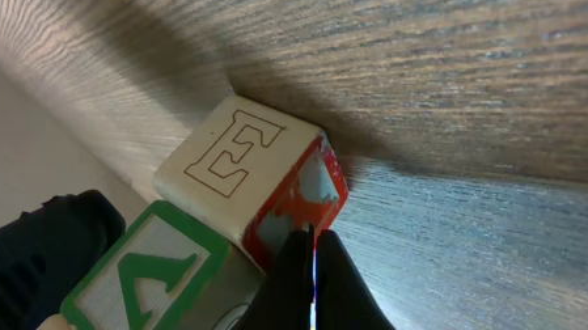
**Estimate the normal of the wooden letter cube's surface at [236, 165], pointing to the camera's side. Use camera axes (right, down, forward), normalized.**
x=-0.30, y=-0.55, z=-0.78

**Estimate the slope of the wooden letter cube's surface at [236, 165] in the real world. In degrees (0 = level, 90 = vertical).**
89°

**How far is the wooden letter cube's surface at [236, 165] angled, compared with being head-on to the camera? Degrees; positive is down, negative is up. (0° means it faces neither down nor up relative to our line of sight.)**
-37

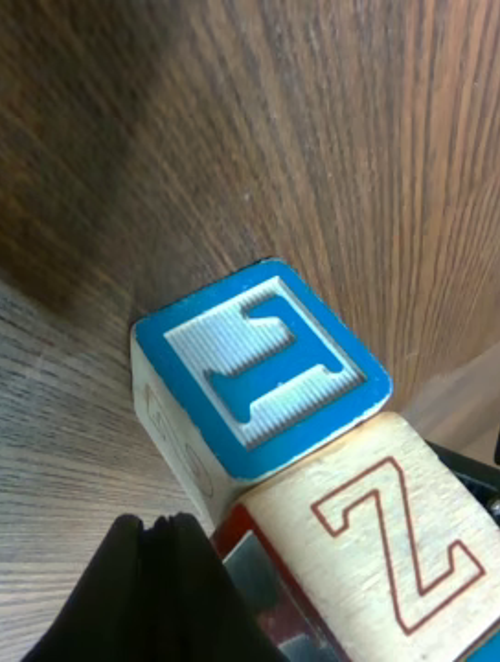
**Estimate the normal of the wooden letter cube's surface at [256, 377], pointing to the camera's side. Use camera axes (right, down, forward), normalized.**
x=0.11, y=-0.54, z=-0.83

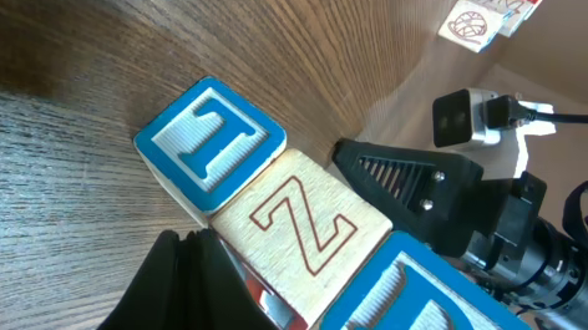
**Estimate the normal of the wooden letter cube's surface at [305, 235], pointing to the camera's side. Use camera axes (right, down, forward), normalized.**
x=0.08, y=-0.47, z=-0.88

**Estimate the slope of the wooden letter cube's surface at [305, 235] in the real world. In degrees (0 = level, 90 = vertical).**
90°

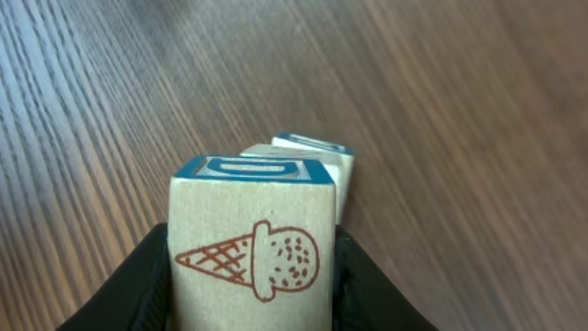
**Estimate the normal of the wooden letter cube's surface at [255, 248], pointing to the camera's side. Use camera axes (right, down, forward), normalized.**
x=0.01, y=0.14, z=-0.99

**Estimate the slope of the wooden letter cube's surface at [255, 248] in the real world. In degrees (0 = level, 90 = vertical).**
6°

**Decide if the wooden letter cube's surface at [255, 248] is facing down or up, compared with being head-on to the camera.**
down

